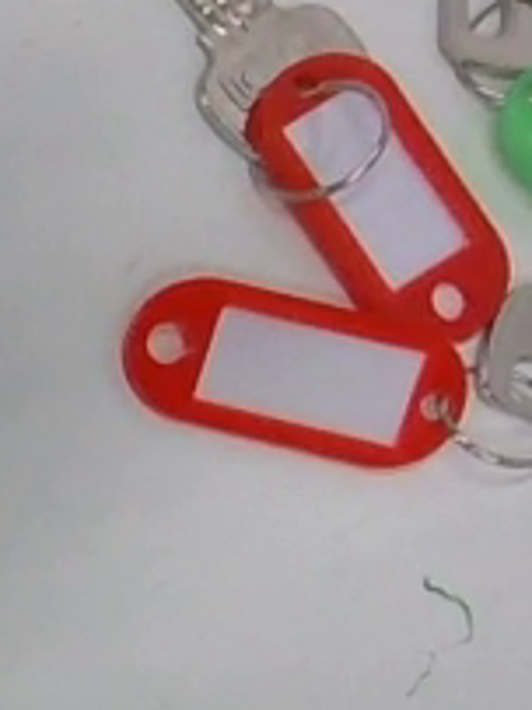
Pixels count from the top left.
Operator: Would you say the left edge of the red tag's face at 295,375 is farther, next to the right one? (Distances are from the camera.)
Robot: No.
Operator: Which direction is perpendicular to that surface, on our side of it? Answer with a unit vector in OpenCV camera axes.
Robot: (0.41, -0.12, -0.90)
